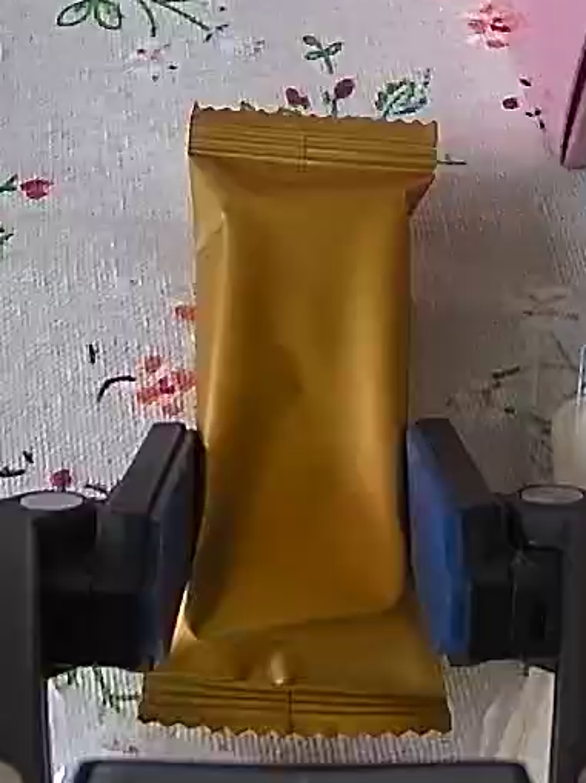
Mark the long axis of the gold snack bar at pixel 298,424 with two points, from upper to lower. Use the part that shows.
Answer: 300,110 and 296,737
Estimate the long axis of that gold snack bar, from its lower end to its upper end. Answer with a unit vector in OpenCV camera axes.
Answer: (0.01, -0.90, 0.44)
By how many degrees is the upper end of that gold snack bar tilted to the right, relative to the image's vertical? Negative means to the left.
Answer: 0
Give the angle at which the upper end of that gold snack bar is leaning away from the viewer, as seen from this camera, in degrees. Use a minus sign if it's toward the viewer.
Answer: 26
